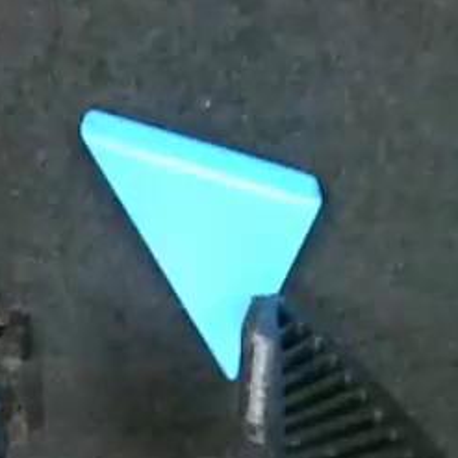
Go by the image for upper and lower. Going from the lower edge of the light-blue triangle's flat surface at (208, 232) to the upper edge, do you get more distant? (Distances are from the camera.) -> No.
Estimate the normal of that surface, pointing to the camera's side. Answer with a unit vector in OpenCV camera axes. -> [0.01, 0.51, -0.86]
